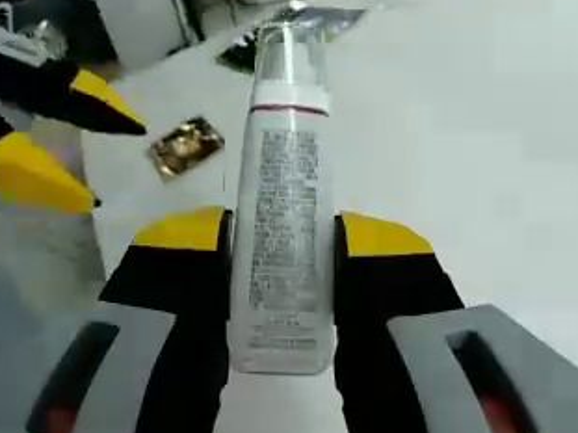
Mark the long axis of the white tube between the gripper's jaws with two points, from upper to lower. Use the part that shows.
(286, 25) and (283, 375)

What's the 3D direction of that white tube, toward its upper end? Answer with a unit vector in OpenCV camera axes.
(0.00, -0.96, 0.28)

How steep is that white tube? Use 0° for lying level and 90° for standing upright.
19 degrees.

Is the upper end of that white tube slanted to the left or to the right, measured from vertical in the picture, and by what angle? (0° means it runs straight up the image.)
0 degrees.

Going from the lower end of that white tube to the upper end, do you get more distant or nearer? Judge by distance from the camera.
More distant.

